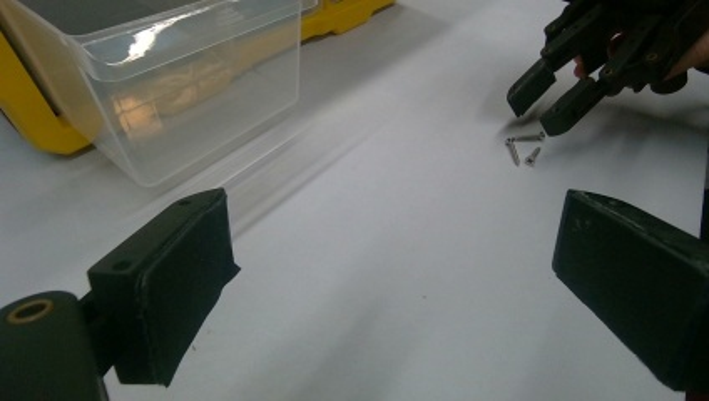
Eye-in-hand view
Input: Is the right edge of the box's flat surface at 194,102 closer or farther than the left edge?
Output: farther
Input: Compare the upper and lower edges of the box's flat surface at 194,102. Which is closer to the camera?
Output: the upper edge
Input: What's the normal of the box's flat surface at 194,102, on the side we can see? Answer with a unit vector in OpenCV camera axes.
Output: (0.75, 0.53, -0.40)
